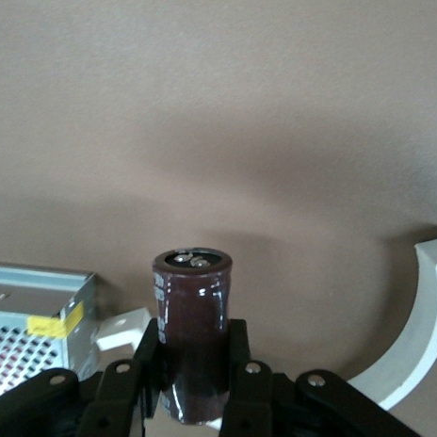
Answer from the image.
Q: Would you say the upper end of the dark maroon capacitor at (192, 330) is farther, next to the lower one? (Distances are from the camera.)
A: No.
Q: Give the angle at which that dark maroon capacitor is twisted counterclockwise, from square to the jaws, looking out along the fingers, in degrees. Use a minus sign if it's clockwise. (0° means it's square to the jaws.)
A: 0
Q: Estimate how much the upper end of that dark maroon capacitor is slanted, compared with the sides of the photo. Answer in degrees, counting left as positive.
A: 2
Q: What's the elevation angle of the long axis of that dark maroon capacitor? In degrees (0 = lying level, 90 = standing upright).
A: 8°.
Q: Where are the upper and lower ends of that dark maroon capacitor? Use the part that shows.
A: (190, 248) and (195, 423)
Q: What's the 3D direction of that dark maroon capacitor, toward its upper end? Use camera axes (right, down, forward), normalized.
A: x=-0.01, y=-0.99, z=-0.15
